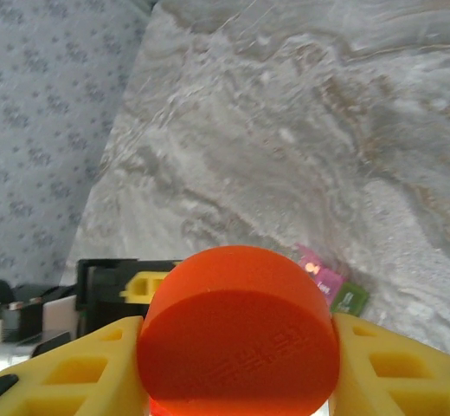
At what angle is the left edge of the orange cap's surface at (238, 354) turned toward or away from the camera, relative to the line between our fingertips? Away from the camera by 1°
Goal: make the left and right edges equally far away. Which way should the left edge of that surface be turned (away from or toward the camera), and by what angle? 0°
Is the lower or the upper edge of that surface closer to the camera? The upper edge
